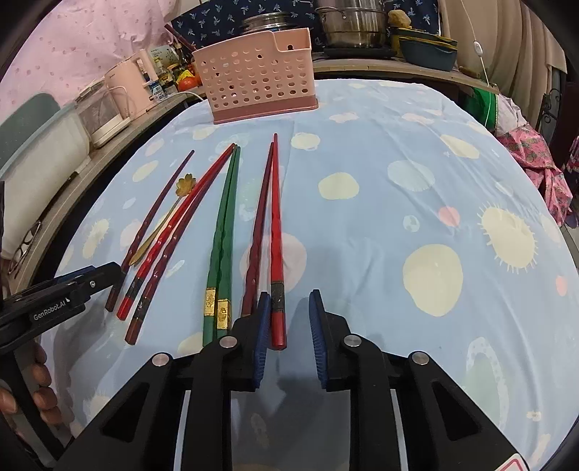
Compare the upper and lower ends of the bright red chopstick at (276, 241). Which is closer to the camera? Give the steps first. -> Ends: upper (275, 133); lower (279, 349)
Axis, lower to upper (right, down, forward): x=-0.05, y=-0.77, z=0.64
Result: lower
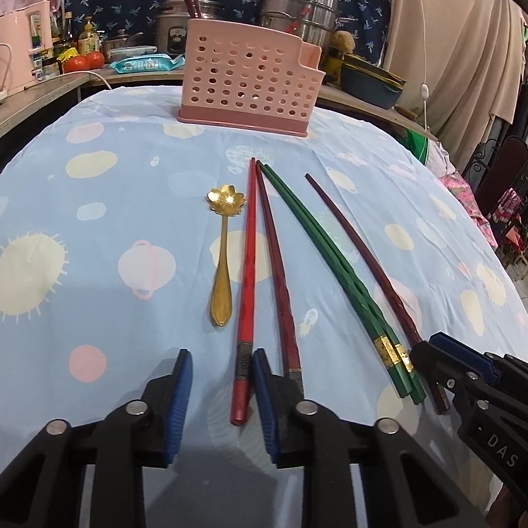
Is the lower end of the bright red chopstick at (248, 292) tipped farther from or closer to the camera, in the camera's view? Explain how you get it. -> Ends: lower (238, 426); upper (253, 158)
Axis, upper to lower (right, down, forward): x=0.00, y=0.74, z=-0.67
Result: closer
